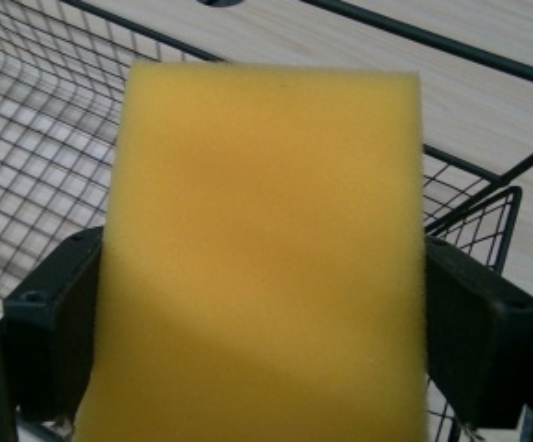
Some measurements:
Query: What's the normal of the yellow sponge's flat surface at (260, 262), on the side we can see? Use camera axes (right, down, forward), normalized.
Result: x=0.08, y=-0.16, z=-0.98
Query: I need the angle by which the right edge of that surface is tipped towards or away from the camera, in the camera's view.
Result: away from the camera by 4°
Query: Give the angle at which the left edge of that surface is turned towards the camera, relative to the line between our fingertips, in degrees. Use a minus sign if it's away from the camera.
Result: -3
